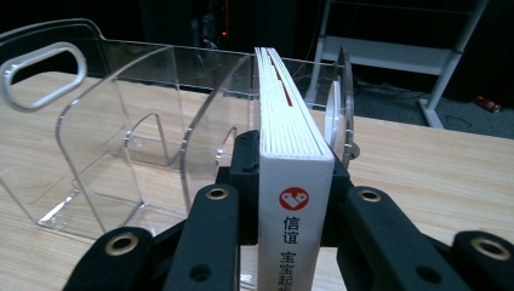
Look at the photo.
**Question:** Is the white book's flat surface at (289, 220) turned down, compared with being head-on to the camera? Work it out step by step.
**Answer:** Normal (right, down, forward): [0.02, 0.42, -0.91]
Result: Yes.

